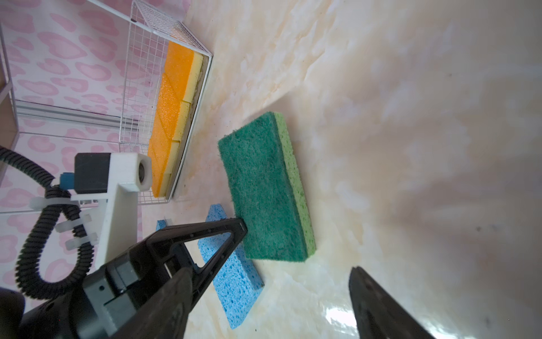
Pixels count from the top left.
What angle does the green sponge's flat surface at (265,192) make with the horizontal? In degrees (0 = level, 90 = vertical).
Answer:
9 degrees
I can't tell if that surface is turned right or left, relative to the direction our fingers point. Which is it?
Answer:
Left
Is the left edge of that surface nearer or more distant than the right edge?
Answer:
More distant
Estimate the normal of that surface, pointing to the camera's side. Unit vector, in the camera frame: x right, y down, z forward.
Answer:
(-0.62, 0.08, -0.78)
